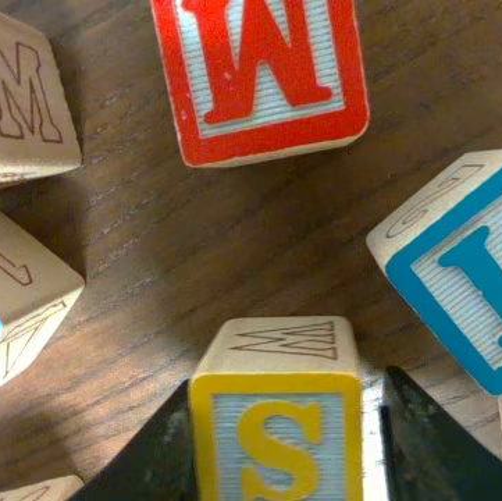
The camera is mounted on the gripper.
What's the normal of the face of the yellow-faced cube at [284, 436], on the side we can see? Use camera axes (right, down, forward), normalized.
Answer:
x=-0.15, y=0.11, z=-0.98
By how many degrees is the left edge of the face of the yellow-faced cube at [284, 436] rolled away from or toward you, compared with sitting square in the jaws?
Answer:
Away by 4 degrees.
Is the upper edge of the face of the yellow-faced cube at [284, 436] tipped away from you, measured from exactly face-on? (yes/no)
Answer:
No.
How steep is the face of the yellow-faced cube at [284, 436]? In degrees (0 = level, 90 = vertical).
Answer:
3 degrees.
